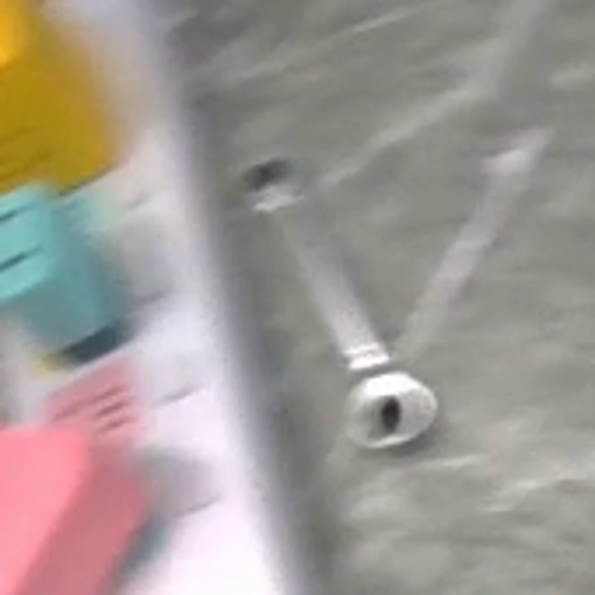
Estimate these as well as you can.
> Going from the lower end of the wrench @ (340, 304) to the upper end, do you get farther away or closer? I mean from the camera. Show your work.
Ends: upper (270, 159); lower (408, 445)
Axis, lower to upper (right, down, forward): x=-0.30, y=-0.68, z=0.67
Result: farther away
